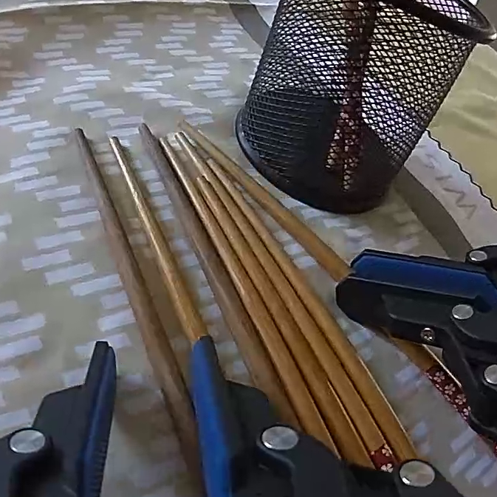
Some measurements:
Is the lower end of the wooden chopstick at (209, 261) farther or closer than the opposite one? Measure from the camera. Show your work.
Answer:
Ends: lower (273, 399); upper (142, 124)
Axis, upper to lower (right, down, forward): (0.43, 0.78, -0.45)
Result: closer
